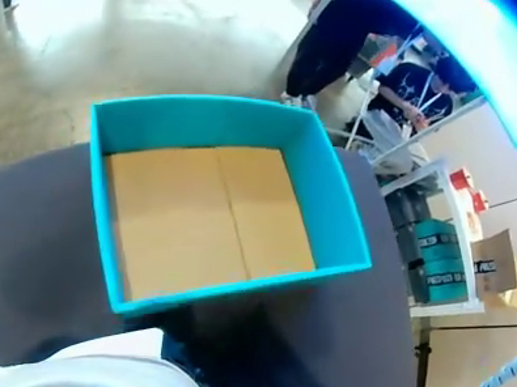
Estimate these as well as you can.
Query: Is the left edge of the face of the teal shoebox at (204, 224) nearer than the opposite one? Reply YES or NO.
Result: YES
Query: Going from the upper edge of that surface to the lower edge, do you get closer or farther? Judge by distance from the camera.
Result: Closer.
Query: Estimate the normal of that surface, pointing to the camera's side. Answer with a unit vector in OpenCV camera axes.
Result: x=0.43, y=-0.44, z=-0.79
